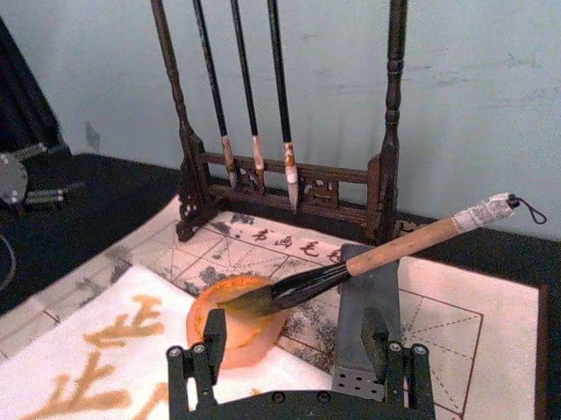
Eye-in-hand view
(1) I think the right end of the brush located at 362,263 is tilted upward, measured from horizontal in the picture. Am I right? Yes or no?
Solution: yes
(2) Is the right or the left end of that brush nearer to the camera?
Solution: the right end
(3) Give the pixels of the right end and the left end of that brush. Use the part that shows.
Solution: 521,198 and 222,319
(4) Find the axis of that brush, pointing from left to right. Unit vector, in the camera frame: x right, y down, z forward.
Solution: [0.76, -0.43, -0.48]
